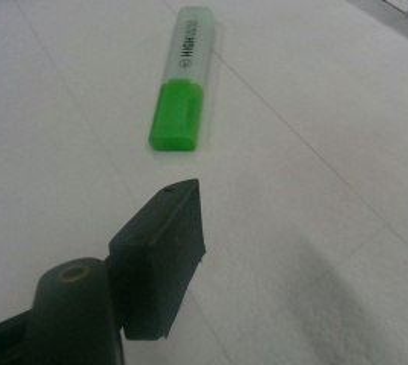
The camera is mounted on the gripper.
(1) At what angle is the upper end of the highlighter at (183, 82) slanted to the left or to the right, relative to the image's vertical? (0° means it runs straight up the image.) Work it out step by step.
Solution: Ends: upper (198, 5); lower (170, 152)
Result: right by 11 degrees
